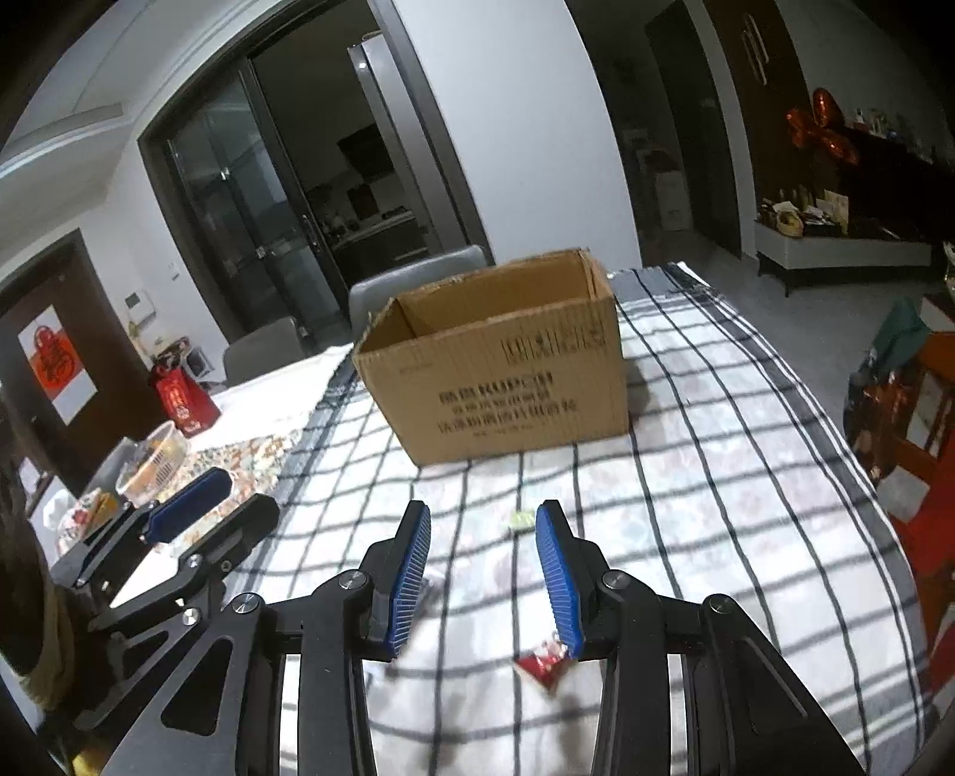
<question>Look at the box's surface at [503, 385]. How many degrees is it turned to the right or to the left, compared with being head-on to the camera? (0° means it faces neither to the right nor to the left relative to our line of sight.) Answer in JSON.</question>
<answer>{"direction": "left", "degrees": 4}</answer>
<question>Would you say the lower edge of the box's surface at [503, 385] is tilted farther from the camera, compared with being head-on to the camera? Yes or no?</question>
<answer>yes</answer>
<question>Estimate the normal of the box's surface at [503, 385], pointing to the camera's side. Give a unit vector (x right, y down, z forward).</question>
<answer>[-0.11, 0.61, -0.79]</answer>
